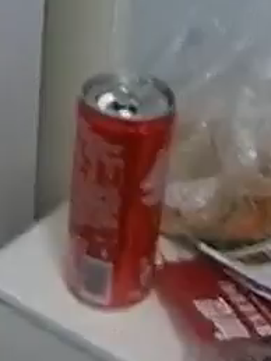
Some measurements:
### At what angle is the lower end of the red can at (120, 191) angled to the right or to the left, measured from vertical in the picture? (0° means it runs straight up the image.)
8° to the left

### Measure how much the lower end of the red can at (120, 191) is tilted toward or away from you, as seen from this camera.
28° away from me

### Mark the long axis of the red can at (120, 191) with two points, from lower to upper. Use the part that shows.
(104, 307) and (137, 75)

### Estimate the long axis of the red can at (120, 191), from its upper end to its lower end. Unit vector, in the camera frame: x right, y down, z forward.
x=-0.13, y=0.88, z=0.45

